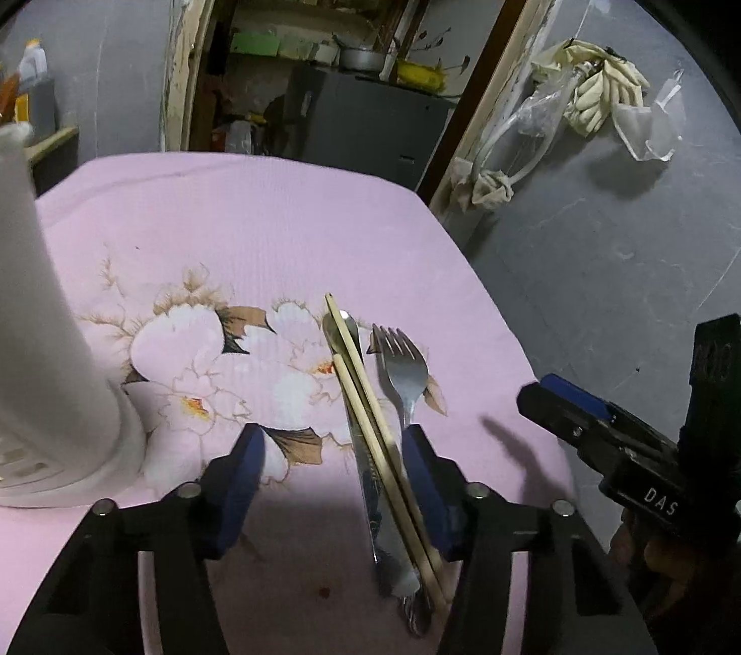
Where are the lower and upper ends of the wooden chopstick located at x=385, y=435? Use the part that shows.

x=438, y=576 and x=328, y=293

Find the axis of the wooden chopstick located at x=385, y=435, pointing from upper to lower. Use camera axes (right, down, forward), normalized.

(0.36, 0.78, -0.52)

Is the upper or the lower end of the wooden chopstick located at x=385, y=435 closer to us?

Lower.

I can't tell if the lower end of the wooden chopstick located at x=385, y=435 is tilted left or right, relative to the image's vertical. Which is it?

Right.

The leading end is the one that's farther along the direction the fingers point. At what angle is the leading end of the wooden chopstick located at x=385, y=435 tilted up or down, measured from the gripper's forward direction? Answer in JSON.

{"direction": "up", "degrees": 43}

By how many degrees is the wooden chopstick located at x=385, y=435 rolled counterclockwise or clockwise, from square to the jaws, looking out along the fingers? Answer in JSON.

{"direction": "counterclockwise", "degrees": 24}

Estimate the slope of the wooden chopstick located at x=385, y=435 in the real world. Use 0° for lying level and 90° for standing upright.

1 deg.

